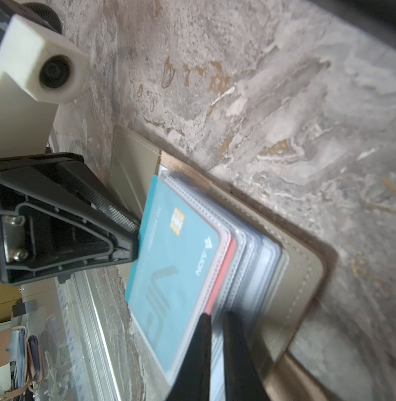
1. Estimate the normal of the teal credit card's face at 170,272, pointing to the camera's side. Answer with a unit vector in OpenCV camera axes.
[-0.73, 0.05, -0.68]
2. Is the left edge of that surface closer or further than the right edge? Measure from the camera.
Further.
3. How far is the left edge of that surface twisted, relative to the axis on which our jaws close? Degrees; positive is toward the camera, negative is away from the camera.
-42
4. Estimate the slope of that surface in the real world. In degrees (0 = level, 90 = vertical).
1 degree.
